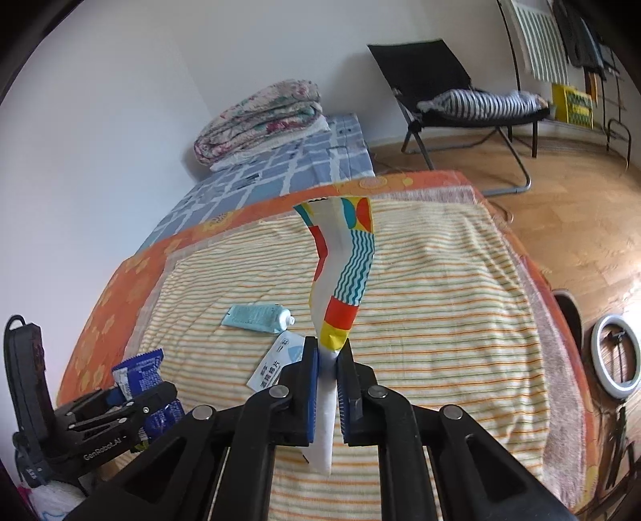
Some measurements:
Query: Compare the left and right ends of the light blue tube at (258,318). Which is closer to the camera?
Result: Right.
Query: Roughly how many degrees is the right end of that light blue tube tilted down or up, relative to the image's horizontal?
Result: Down by 4 deg.
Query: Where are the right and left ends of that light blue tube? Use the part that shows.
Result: (294,320) and (222,315)
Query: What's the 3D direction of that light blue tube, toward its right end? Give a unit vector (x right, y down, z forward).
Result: (0.86, -0.09, -0.50)
